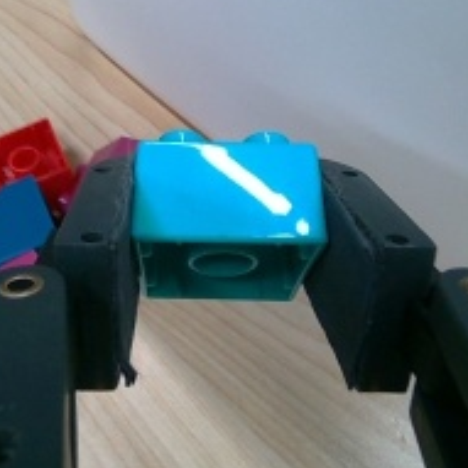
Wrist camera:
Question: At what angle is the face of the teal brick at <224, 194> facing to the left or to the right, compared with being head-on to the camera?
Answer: to the right by 1°

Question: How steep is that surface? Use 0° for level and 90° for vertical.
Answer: 7°

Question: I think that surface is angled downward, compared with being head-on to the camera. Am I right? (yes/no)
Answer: no

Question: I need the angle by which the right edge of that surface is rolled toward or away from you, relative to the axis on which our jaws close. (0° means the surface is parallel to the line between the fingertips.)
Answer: toward me by 4°

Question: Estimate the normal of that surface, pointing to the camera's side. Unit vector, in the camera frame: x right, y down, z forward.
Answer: x=0.03, y=-0.38, z=-0.92

